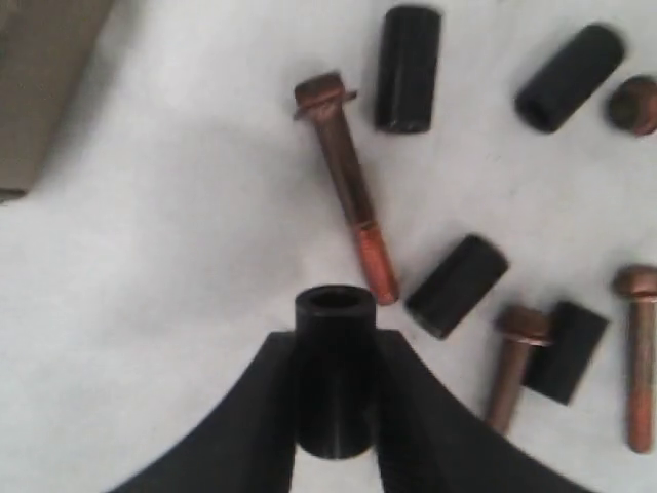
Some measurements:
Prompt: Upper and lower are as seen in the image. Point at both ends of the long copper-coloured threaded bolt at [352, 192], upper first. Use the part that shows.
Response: [315, 77] and [389, 304]

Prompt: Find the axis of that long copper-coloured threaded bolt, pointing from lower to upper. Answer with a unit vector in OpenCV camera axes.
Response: (-0.32, -0.90, -0.29)

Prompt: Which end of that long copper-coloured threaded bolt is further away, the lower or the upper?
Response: lower

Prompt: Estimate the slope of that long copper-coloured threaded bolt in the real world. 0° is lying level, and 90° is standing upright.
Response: 3°

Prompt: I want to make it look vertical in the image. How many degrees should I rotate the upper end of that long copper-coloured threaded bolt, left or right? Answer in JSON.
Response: {"turn": "right", "degrees": 18}

